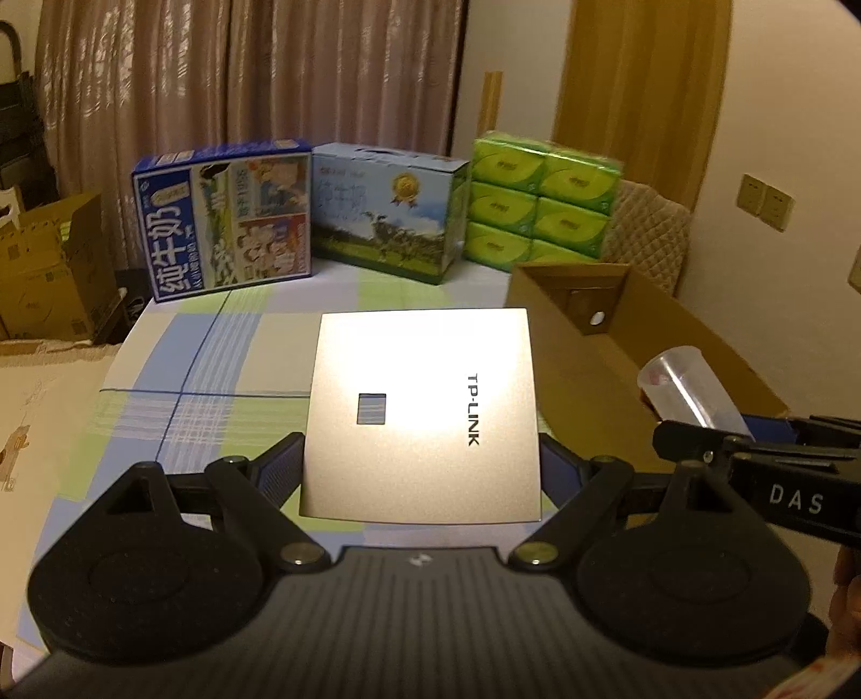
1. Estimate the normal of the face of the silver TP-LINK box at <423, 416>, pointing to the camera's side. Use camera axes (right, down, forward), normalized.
(-0.06, -0.44, -0.90)
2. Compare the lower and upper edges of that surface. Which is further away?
Upper.
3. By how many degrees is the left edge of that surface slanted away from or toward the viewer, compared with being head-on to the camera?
5° away.
